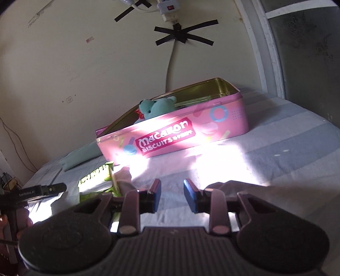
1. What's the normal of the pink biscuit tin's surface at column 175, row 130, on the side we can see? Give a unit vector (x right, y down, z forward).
x=-0.15, y=0.46, z=-0.88
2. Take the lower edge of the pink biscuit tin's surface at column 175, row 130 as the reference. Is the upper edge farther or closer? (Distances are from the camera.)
closer
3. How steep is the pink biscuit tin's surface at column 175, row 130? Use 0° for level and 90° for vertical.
88°
